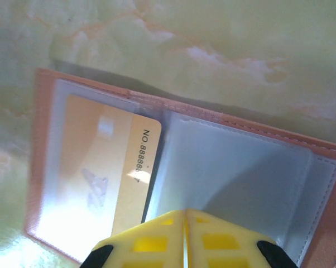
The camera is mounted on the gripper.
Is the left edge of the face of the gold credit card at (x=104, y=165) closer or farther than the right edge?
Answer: Farther
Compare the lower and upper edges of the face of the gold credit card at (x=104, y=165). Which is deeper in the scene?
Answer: Lower
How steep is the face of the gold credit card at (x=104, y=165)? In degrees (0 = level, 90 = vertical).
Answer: 2 degrees
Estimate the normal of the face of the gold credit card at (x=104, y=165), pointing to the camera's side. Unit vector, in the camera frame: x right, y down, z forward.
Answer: [-0.41, 0.14, -0.90]
